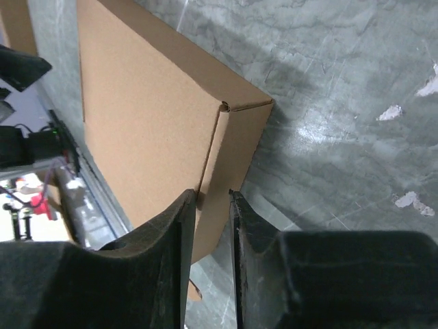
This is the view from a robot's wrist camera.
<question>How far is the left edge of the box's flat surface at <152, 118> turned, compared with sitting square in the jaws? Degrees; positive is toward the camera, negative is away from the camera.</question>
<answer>-48</answer>
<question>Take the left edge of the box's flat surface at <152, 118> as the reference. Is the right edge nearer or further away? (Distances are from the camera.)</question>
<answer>nearer</answer>
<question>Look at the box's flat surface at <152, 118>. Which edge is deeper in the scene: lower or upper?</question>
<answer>lower</answer>
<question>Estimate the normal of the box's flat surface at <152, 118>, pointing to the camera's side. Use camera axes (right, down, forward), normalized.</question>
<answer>(-0.75, 0.24, -0.61)</answer>
